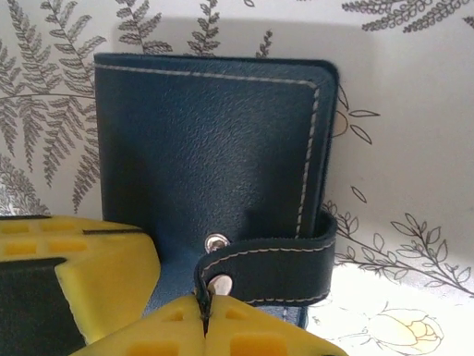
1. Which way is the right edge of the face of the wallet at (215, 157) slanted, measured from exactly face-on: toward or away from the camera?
Toward
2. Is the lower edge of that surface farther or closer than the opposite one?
Farther
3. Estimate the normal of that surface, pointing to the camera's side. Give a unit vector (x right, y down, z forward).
[-0.41, 0.28, -0.87]
